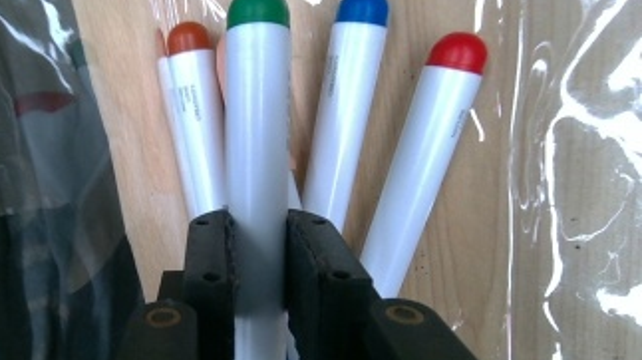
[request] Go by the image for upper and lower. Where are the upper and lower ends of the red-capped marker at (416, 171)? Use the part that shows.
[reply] (464, 33) and (373, 293)
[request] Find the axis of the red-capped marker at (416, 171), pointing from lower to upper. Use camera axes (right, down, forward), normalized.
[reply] (0.26, -0.95, -0.18)
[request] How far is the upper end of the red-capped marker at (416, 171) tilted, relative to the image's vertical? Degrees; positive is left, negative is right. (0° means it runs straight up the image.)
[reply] -19
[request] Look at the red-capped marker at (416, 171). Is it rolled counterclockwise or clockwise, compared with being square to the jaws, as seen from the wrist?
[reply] Clockwise.
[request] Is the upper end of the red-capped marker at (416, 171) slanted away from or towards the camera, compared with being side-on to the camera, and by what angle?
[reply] Towards the camera by 7°.
